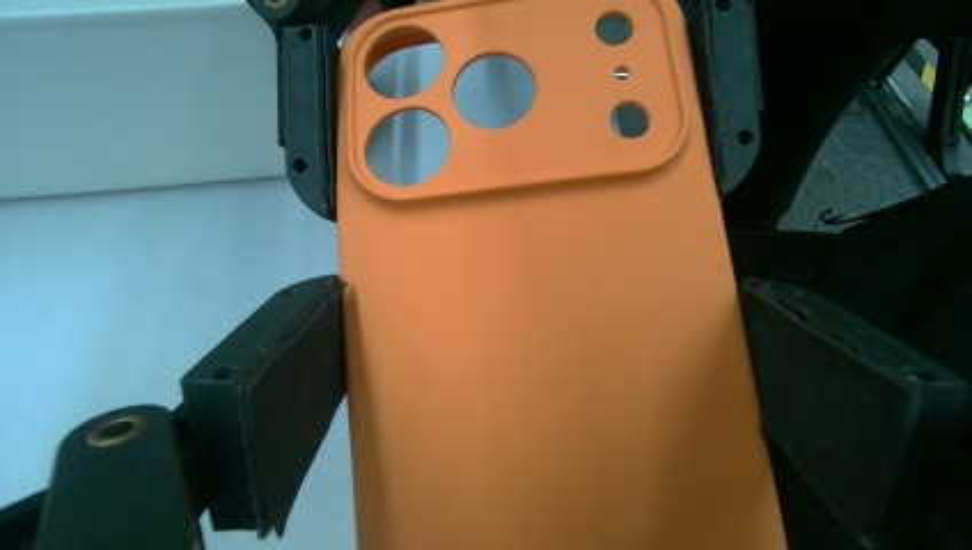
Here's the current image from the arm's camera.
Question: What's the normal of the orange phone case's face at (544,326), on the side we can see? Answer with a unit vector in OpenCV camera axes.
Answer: [-0.04, -0.20, -0.98]

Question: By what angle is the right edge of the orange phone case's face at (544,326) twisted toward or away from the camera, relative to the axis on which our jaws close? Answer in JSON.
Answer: {"direction": "toward", "degrees": 3}

